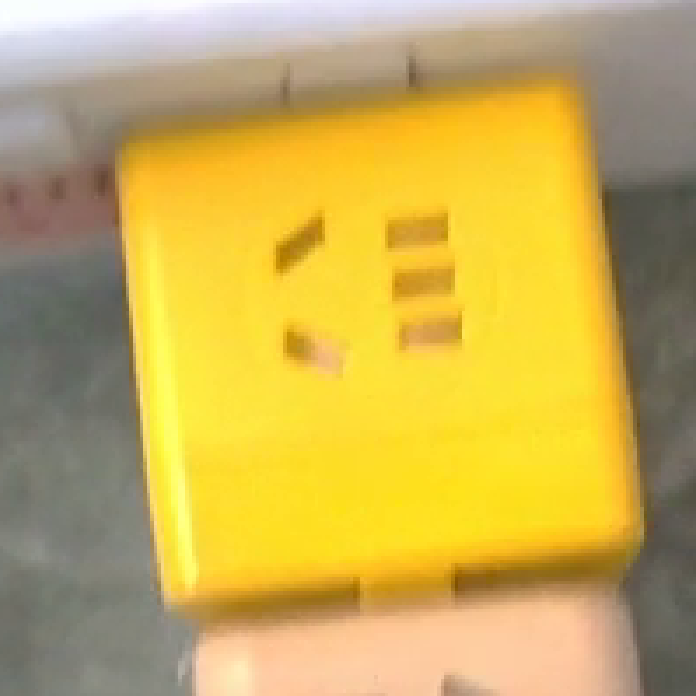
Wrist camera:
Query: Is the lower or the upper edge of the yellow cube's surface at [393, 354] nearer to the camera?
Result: Lower.
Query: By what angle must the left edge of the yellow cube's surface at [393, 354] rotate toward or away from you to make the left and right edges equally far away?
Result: Turn it 6 deg toward me.
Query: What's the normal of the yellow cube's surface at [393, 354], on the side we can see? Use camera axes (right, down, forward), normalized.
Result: (-0.13, -0.25, -0.96)
